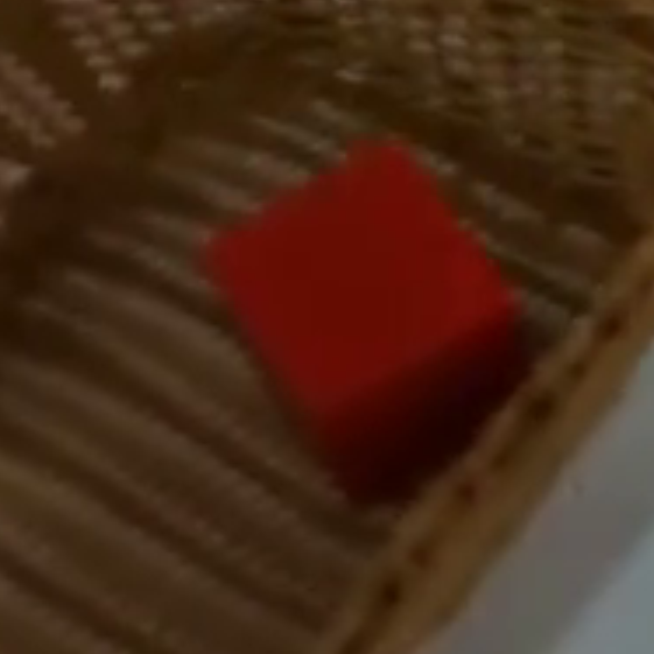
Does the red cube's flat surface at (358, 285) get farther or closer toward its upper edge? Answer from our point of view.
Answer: Farther.
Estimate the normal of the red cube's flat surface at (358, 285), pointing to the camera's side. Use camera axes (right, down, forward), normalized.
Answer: x=-0.32, y=-0.48, z=-0.82
